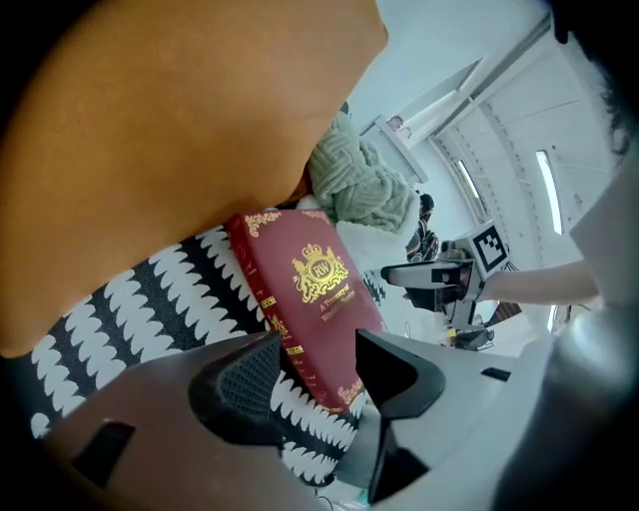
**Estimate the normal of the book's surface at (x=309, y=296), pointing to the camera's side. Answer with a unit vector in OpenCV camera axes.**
(0.59, -0.38, -0.71)

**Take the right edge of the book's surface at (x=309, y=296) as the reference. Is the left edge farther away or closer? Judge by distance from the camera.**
Closer.

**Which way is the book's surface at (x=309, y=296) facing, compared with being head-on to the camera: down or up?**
Up.

